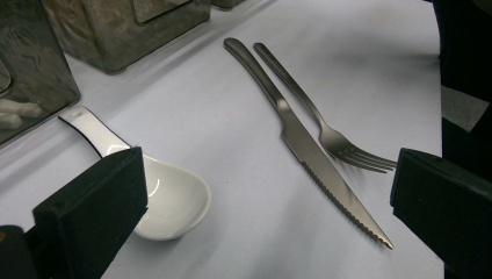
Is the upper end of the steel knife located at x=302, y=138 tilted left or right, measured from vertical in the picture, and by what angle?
Left by 34°.
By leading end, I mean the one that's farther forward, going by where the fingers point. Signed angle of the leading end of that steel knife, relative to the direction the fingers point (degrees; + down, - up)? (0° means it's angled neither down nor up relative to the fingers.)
-36
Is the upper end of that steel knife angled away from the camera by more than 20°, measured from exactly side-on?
Yes.
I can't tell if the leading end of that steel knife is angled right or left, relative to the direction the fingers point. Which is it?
Left.
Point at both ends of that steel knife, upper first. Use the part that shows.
x=231, y=34 and x=380, y=254
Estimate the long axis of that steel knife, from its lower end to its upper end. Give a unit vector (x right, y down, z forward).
x=-0.38, y=-0.74, z=0.55
